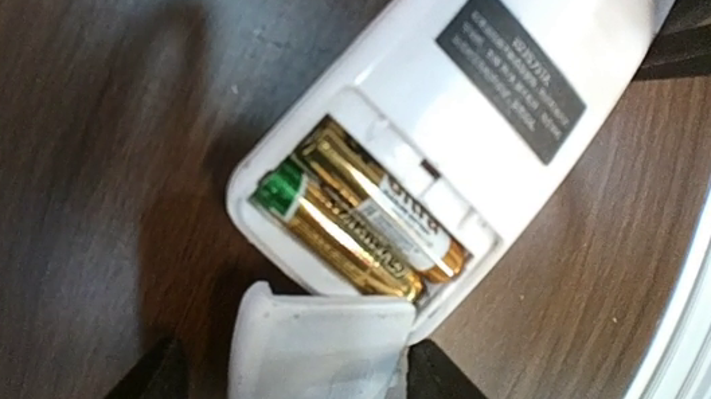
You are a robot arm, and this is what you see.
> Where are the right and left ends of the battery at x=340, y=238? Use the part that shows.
x=417, y=301 and x=265, y=175
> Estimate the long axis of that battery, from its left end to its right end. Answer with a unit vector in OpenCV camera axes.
[0.71, 0.62, 0.32]
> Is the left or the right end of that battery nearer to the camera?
left
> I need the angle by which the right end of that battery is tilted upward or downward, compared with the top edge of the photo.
down by 40°
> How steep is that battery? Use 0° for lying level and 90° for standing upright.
1°
